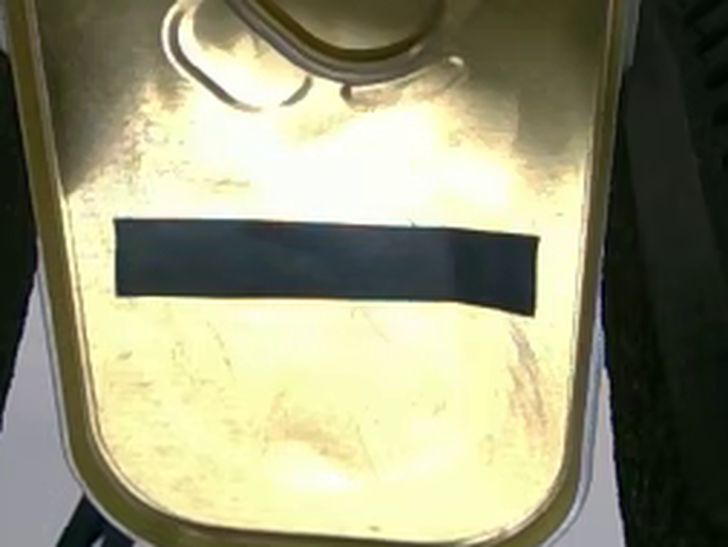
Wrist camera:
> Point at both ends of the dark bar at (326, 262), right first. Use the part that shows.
(536, 268) and (112, 256)
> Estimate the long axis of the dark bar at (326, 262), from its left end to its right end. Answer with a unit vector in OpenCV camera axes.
x=1.00, y=0.03, z=-0.06
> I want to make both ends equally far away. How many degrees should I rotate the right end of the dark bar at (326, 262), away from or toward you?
Turn it away from me by 5°.
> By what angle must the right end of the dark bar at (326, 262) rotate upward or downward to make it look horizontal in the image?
Turn it up by 2°.
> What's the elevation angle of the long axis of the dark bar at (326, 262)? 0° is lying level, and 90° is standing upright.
0°.
